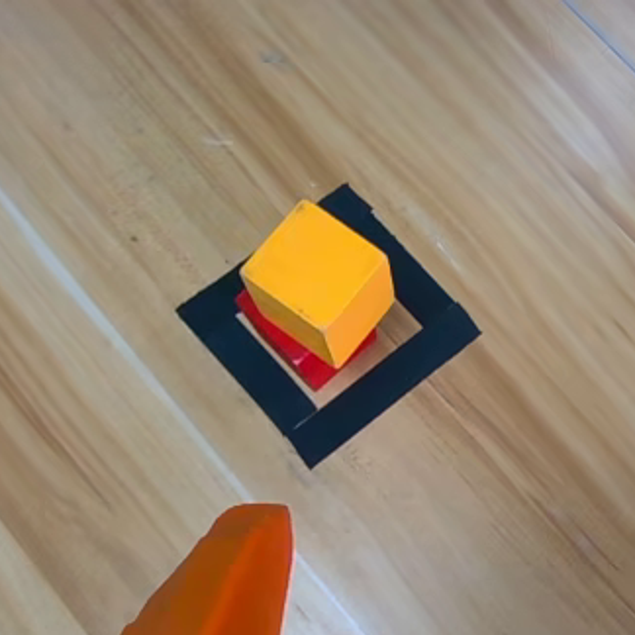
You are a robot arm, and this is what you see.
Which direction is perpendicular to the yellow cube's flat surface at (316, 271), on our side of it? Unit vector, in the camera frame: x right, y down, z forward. (-0.17, -0.38, -0.91)
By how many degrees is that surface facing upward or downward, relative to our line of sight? Up by 26°.
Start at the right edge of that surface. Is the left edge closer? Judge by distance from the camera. No.
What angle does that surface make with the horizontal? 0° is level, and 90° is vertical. 0°.
